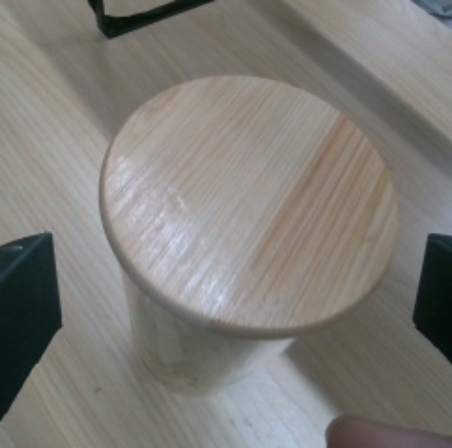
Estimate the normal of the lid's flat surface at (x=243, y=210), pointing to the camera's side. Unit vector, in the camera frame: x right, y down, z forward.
(0.15, -0.45, -0.88)
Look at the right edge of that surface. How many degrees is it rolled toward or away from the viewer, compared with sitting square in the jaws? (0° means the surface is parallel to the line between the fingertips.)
6 degrees away
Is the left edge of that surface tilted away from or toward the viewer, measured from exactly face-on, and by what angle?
13 degrees toward
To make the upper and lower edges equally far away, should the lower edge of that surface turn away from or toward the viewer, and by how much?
Turn it 30 degrees away from the viewer
